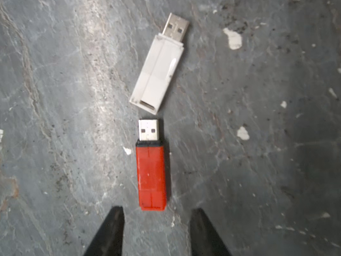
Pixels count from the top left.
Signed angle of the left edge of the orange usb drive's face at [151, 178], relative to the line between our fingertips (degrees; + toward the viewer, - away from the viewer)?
-6
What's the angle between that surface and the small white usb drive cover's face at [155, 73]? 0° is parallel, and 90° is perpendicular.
3 degrees.
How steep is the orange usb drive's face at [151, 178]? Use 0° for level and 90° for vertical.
2 degrees.
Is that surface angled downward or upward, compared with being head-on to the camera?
Downward.
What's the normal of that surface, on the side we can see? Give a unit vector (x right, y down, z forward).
x=-0.07, y=0.22, z=-0.97
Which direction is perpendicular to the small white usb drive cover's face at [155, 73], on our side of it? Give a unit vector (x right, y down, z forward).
x=-0.03, y=0.25, z=-0.97
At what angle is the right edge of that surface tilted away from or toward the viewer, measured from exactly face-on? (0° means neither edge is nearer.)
6 degrees toward the viewer.
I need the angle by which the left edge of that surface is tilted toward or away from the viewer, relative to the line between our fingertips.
4 degrees away from the viewer.
